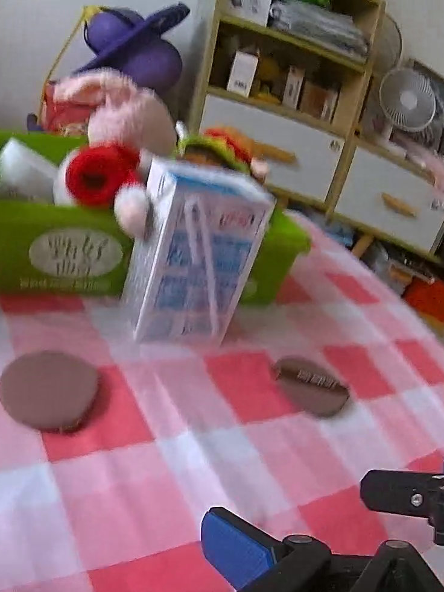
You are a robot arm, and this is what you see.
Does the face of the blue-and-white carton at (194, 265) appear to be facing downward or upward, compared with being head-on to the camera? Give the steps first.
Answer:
Normal (right, down, forward): x=0.41, y=0.56, z=-0.72
Result: down
